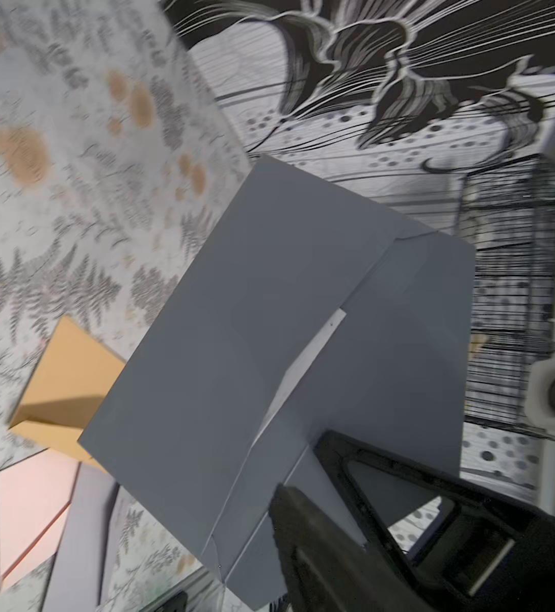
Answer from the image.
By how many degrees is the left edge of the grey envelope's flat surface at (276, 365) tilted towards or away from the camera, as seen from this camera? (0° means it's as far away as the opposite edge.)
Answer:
towards the camera by 9 deg
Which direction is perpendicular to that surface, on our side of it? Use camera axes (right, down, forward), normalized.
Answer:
(0.16, -0.22, -0.96)
